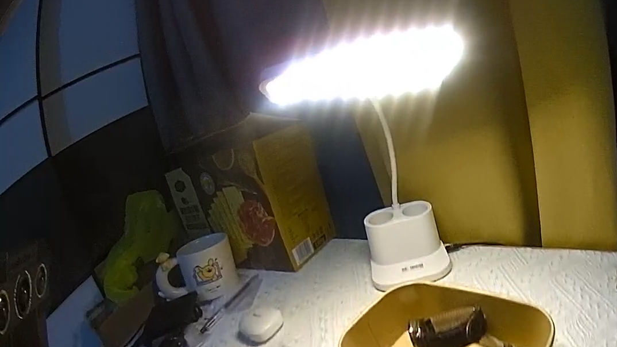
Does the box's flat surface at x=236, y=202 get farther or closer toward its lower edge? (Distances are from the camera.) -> Farther.
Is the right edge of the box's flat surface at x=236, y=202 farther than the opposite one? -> No.
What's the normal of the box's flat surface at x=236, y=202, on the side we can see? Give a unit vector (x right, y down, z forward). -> x=-0.59, y=0.34, z=-0.73
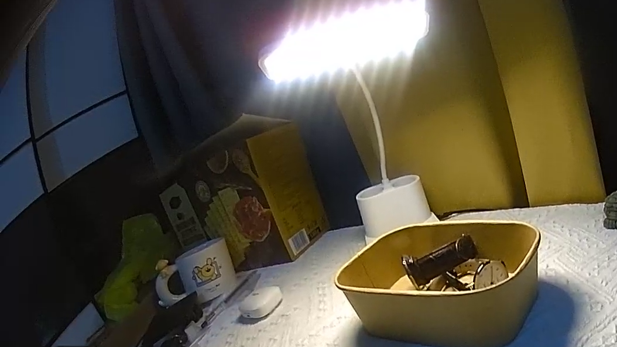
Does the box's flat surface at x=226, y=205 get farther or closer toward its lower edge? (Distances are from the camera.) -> Farther.
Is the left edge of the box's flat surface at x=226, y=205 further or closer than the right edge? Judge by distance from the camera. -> Further.
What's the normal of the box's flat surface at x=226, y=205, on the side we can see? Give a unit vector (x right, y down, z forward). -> x=-0.55, y=0.30, z=-0.78
